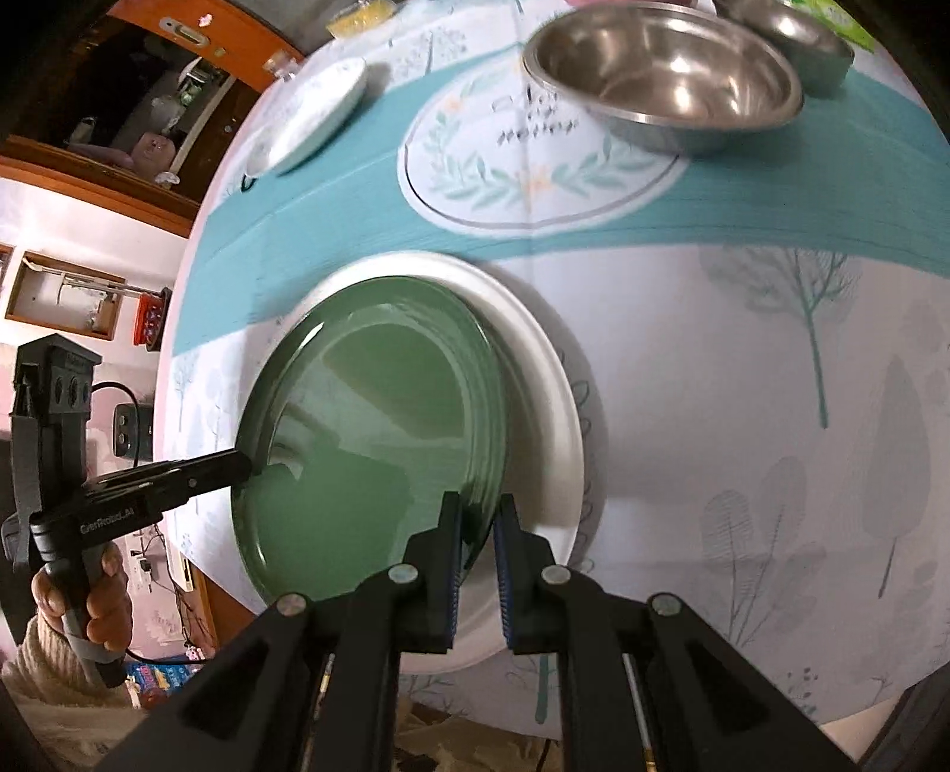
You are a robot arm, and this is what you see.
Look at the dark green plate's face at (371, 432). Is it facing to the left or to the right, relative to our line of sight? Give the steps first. Normal (right, down, forward): x=-0.42, y=-0.20, z=-0.88
Result: left
